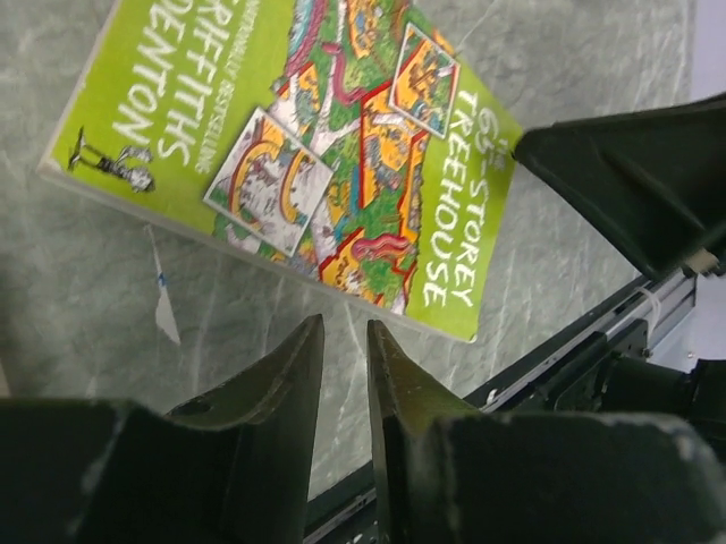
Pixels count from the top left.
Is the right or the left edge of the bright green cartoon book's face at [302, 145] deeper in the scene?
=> The right edge.
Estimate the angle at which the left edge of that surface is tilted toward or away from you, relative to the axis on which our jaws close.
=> 40 deg toward me.
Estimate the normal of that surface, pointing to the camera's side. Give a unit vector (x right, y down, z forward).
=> (0.64, 0.08, -0.76)
